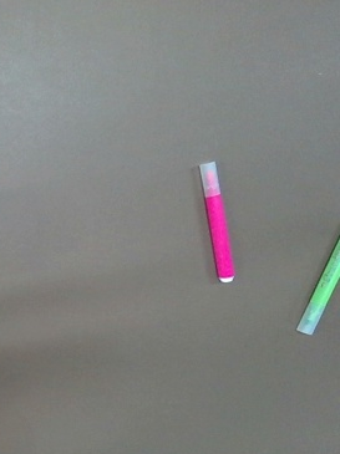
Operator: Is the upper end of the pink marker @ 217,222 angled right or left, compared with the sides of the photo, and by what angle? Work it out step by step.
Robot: Ends: upper 206,163; lower 227,282
Result: left by 10 degrees
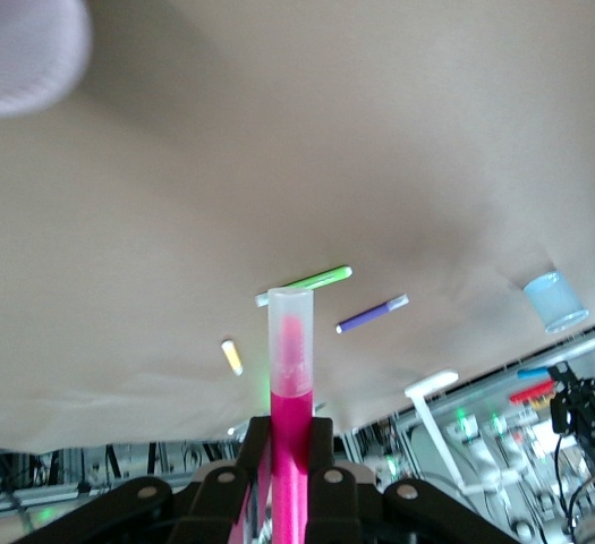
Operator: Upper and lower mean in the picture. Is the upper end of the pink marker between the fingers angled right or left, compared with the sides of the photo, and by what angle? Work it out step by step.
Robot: Ends: upper 291,288; lower 289,543
Result: right by 1 degree
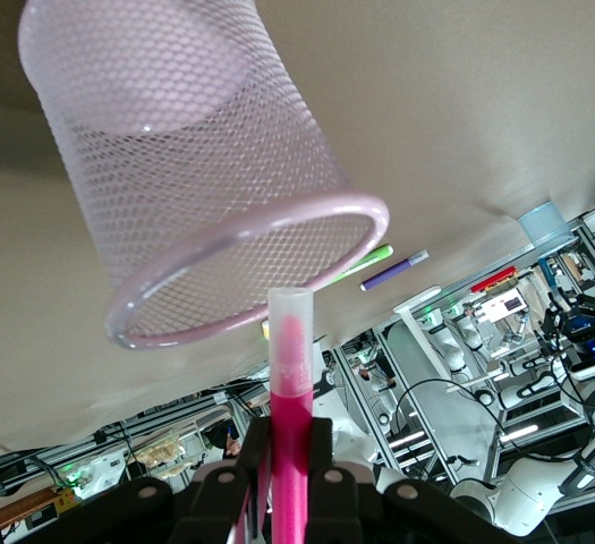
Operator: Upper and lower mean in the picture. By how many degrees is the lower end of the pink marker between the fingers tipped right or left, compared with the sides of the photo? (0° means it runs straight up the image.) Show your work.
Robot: Ends: lower 290,543; upper 292,288
Result: 0 degrees
